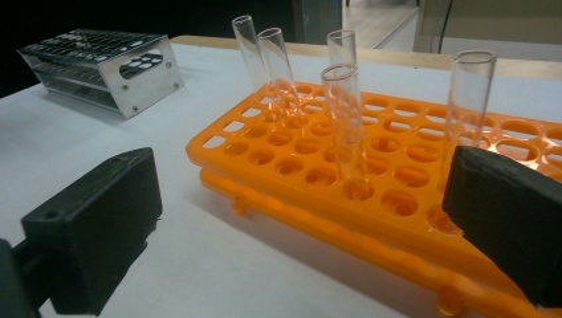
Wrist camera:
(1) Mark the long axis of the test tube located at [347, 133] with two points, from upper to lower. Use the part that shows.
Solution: [338, 63] and [356, 201]
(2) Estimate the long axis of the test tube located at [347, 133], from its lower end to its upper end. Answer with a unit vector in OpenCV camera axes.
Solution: (-0.24, -0.77, -0.60)
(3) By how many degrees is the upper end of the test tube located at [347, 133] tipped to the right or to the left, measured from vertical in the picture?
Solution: 7 deg to the left
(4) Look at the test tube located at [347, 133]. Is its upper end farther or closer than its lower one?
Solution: closer
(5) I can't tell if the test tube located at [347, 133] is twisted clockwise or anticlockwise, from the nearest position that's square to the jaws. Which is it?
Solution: anticlockwise
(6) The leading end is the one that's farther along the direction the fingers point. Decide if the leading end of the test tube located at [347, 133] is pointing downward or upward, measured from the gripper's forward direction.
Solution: downward
